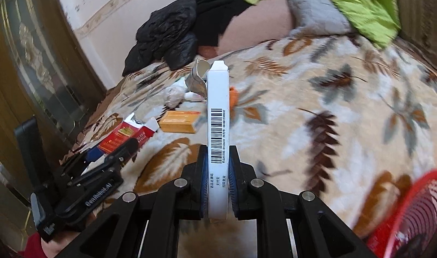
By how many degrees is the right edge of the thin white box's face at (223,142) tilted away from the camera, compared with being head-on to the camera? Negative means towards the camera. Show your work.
Normal (right, down, forward): x=0.00, y=0.10, z=-0.99
Result: 2
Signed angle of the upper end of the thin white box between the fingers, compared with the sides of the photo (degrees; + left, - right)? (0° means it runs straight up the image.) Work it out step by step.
Ends: upper (219,60); lower (217,219)
Result: -1
